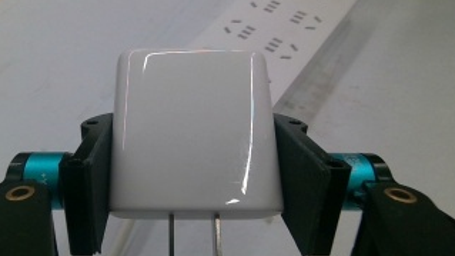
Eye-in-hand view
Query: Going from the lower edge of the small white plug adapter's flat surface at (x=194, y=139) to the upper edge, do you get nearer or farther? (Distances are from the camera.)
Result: Farther
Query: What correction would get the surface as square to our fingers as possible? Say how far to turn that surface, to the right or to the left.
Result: Turn it right by 4 degrees
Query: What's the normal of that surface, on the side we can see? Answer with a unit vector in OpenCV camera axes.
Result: [0.14, -0.31, -0.94]
